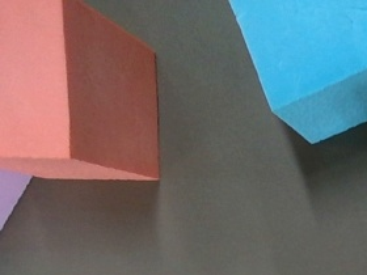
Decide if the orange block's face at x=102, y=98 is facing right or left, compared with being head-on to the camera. right
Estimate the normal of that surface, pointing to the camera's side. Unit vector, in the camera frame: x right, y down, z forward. [0.88, -0.06, -0.47]
